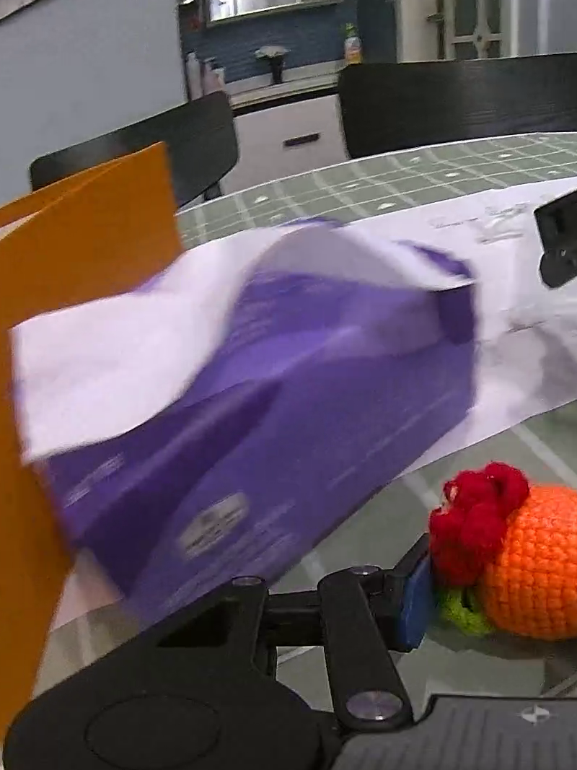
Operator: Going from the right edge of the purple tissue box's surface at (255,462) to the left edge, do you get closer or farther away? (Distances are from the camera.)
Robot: Closer.
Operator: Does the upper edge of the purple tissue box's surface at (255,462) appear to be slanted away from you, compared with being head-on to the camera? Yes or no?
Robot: No.
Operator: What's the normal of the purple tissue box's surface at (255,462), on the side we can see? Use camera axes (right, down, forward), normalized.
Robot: (0.52, 0.31, -0.79)
